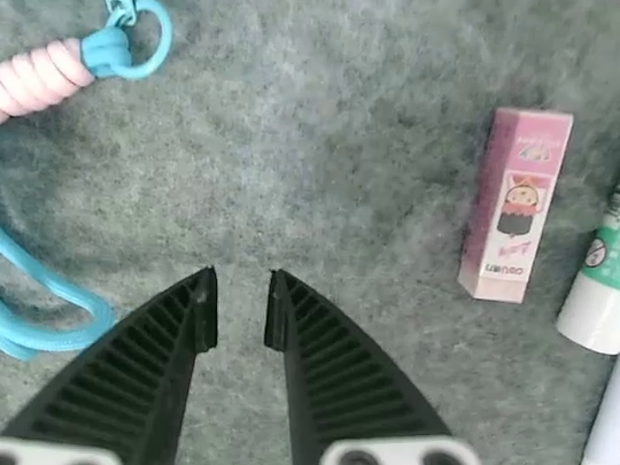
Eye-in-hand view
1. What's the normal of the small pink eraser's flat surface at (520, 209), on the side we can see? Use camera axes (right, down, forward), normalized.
[0.06, 0.30, -0.95]
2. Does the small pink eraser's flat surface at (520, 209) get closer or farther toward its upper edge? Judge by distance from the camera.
closer
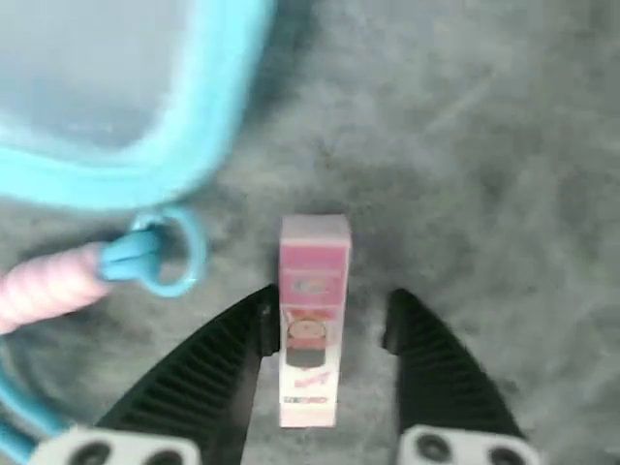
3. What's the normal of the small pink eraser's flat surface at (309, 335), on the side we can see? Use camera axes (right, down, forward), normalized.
[-0.03, 0.49, -0.87]
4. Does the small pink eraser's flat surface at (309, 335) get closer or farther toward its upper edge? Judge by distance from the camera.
closer
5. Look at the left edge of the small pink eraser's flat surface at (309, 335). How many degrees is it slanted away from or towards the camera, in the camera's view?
2° away from the camera
